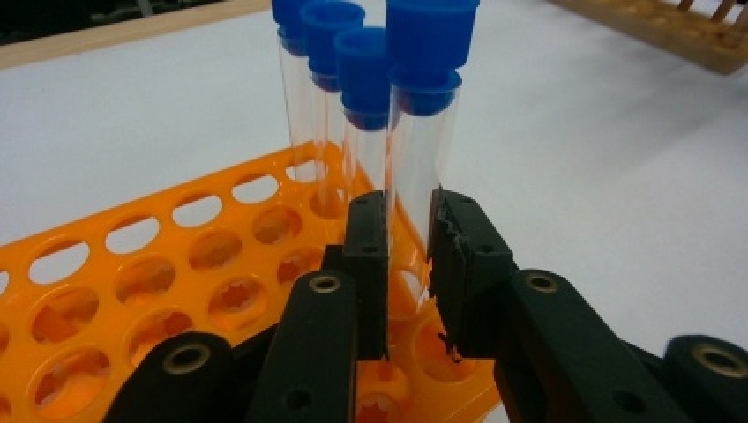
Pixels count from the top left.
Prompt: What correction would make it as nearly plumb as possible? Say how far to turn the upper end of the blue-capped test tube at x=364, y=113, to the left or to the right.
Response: 0°

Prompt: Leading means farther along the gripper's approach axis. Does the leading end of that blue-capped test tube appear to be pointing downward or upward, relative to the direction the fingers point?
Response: Down

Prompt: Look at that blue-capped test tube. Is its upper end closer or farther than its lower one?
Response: Closer

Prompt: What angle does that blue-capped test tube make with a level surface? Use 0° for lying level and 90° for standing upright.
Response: 87°

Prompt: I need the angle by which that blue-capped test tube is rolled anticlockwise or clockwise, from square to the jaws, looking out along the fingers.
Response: Clockwise by 2°

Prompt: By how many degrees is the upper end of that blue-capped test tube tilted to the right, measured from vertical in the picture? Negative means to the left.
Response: 1

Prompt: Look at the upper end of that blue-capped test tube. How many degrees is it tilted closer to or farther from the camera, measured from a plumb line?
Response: Farther by 3°

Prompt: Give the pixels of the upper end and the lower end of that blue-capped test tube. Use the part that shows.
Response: x=365, y=27 and x=363, y=191

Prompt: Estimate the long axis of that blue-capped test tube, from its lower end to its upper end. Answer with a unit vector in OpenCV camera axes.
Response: [0.03, -0.69, -0.72]

